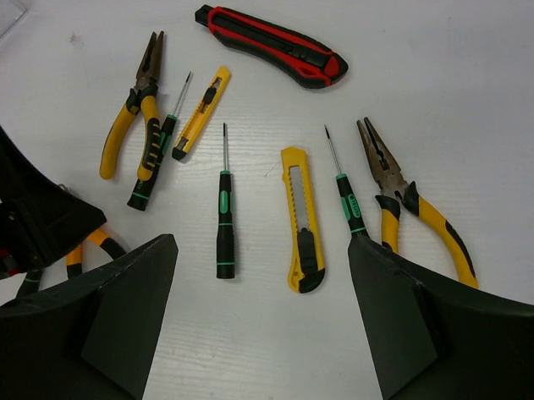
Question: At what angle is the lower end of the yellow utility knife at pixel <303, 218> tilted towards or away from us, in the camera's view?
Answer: towards by 6 deg

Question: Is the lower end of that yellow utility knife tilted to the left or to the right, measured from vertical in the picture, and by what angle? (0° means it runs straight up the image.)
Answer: right by 7 deg

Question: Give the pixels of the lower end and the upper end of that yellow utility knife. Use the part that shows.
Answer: <311, 292> and <294, 146>

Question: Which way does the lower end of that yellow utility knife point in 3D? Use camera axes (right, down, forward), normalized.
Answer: [0.10, 0.98, -0.16]

